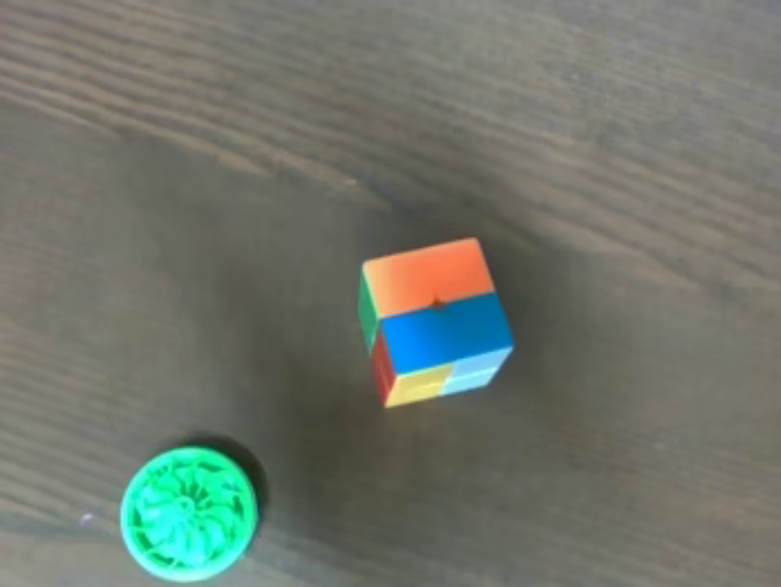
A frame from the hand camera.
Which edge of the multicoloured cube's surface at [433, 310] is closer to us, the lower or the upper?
Lower.

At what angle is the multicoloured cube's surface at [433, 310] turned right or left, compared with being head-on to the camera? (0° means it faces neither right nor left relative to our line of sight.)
9 degrees right.

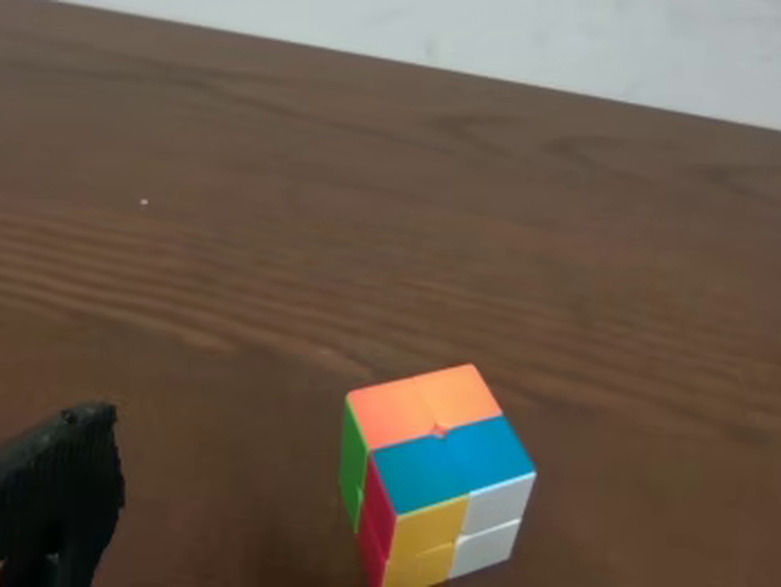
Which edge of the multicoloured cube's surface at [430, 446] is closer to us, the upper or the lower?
Lower.

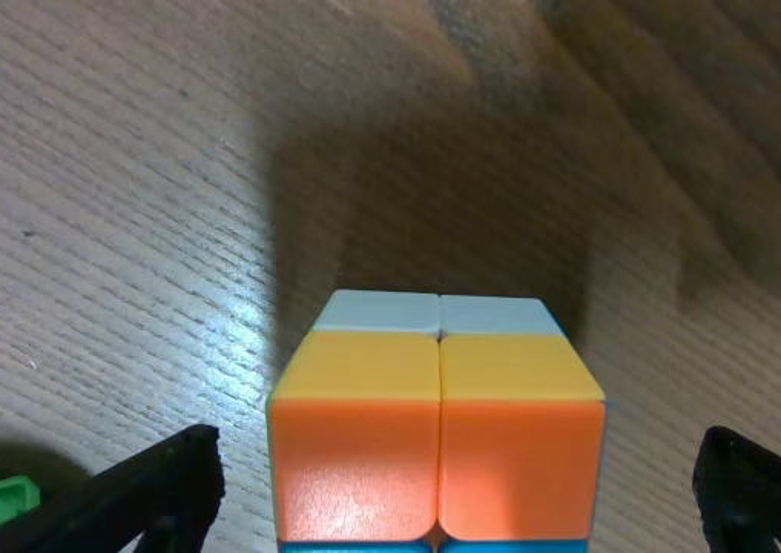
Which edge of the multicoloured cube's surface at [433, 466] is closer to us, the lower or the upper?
Upper.

